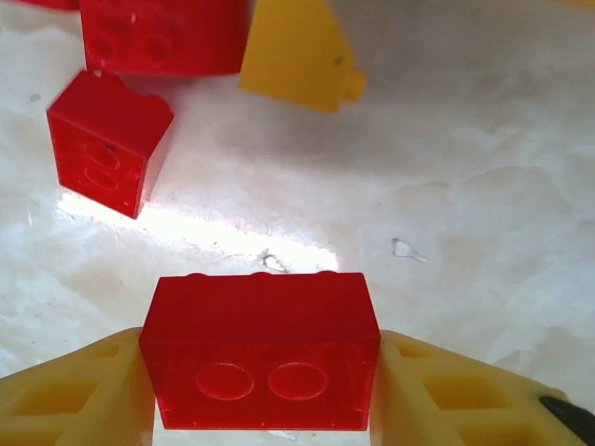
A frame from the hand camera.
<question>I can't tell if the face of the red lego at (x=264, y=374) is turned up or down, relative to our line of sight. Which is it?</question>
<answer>down</answer>
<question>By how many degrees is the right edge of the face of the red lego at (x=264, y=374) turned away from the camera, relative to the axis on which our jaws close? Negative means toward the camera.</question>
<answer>-3</answer>
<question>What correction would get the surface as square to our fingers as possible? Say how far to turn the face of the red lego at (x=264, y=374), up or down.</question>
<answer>turn it up by 2°</answer>
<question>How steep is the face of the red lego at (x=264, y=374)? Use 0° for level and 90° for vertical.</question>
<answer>5°</answer>
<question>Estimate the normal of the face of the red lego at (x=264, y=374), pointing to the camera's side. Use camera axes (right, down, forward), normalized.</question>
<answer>[0.04, 0.52, -0.85]</answer>
